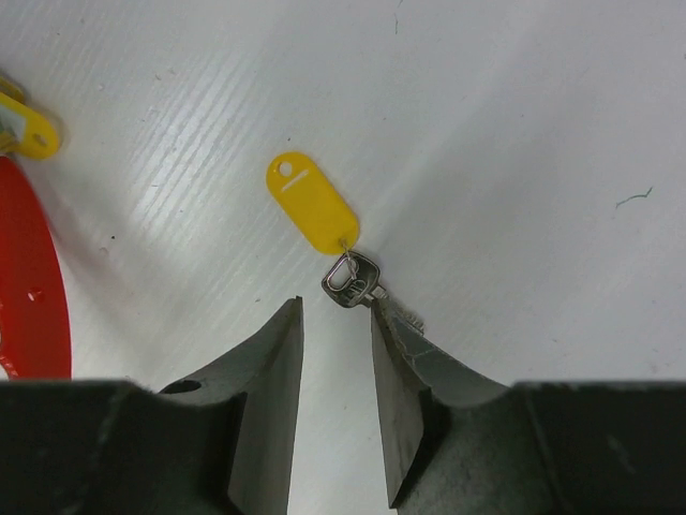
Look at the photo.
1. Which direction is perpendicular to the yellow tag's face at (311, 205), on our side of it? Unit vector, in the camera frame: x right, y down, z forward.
(0.02, 0.18, -0.98)
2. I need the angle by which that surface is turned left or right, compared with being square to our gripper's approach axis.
1 degree right
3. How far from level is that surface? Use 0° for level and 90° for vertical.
1 degree
